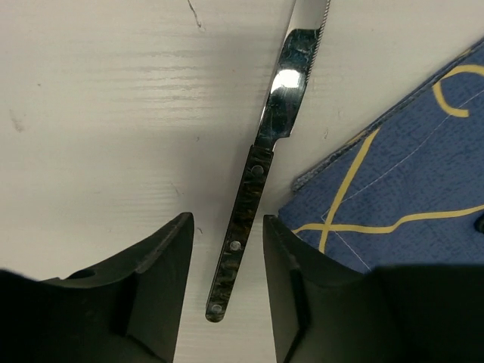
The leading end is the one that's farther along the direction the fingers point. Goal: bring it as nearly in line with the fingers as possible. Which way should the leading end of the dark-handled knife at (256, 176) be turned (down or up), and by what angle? turn it 55 degrees down
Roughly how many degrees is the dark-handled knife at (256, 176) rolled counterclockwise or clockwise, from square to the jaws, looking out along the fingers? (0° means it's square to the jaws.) 20 degrees clockwise
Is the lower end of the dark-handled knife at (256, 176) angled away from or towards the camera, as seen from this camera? away from the camera
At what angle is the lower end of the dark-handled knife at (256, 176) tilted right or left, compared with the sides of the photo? 18 degrees left
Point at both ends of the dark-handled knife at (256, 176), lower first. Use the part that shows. (208, 320) and (306, 26)
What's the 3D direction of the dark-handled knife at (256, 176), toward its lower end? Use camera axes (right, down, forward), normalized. x=-0.30, y=0.92, z=0.25
